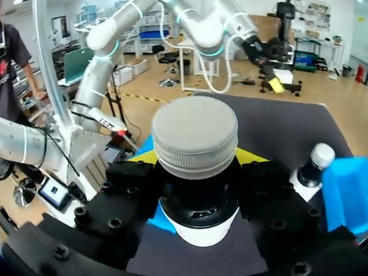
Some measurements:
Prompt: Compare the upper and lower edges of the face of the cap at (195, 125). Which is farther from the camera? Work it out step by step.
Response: Normal (right, down, forward): (-0.11, -0.57, -0.81)
Result: The upper edge

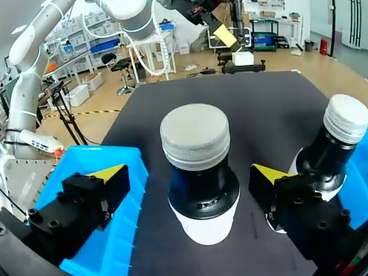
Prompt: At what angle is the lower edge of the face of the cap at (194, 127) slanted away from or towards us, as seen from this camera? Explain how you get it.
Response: Normal (right, down, forward): (-0.17, -0.69, -0.71)
Result: 47° towards us

